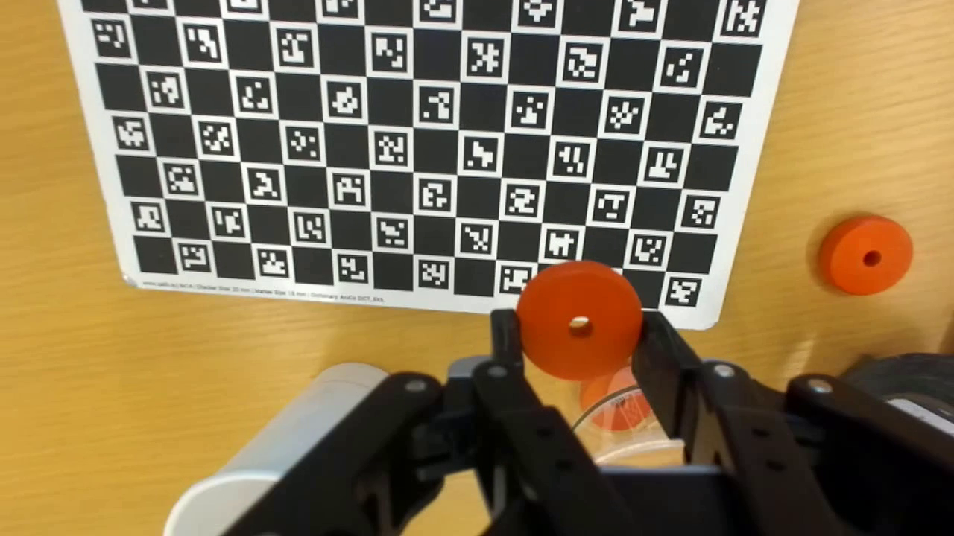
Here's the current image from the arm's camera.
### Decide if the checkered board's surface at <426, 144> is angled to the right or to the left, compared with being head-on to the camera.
Left

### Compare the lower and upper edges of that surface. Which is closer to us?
Upper

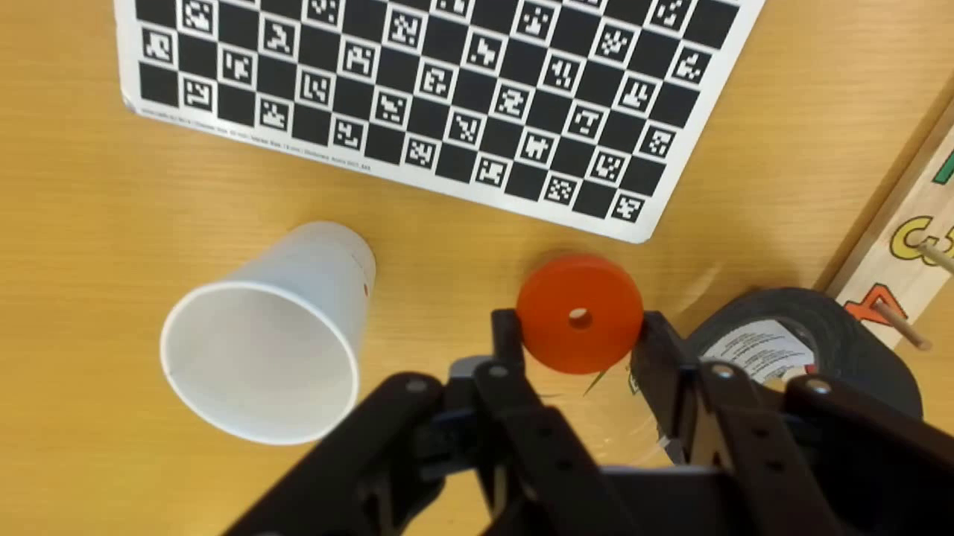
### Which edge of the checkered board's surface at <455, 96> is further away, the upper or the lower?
Lower

